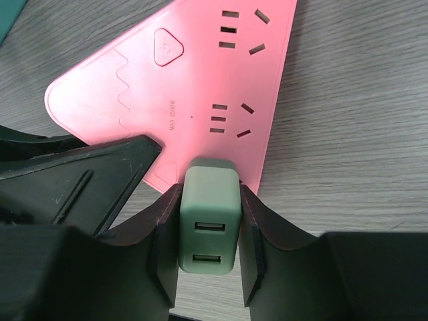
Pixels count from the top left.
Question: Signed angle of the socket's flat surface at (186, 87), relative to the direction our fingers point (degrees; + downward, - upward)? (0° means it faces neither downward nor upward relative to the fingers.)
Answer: -24

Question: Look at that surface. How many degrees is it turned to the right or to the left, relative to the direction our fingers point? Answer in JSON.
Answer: {"direction": "right", "degrees": 2}

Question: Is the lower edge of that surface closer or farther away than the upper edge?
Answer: Farther away.

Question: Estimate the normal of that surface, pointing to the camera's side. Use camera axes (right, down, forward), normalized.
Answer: (0.03, 0.44, -0.90)

